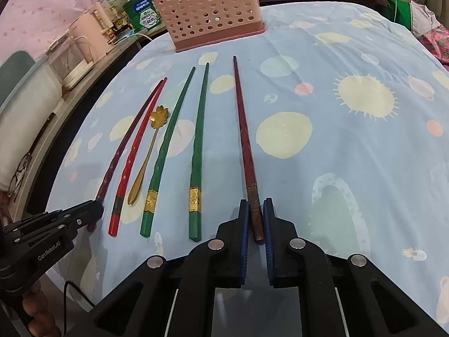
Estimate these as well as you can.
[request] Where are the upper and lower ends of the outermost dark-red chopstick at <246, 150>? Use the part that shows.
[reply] <234, 56> and <260, 244>
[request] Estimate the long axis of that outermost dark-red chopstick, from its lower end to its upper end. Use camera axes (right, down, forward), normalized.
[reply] (-0.04, -0.83, 0.56)
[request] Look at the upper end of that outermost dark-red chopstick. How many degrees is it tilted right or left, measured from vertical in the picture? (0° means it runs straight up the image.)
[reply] 8° left
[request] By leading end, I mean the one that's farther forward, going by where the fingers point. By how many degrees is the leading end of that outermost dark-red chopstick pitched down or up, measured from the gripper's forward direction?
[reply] 38° up
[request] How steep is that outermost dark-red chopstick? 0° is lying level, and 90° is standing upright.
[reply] 1°
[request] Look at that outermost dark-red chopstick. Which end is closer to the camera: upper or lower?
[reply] Lower
